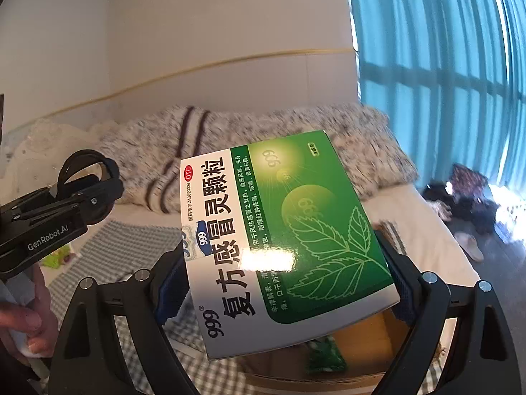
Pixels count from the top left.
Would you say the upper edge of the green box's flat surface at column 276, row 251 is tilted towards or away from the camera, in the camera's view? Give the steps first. Normal (right, down, forward): [-0.09, -0.45, -0.89]
Result: away
